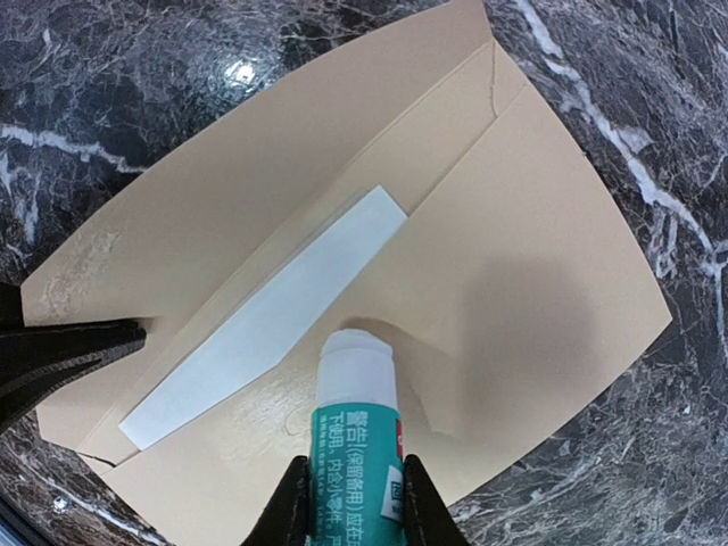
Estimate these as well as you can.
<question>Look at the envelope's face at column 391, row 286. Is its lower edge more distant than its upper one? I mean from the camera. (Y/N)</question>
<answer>Y</answer>
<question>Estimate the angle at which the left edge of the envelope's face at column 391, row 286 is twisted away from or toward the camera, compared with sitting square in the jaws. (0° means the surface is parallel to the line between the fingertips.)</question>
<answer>2 degrees away.</answer>
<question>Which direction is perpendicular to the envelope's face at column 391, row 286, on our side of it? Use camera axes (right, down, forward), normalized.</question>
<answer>x=-0.02, y=0.20, z=-0.98</answer>
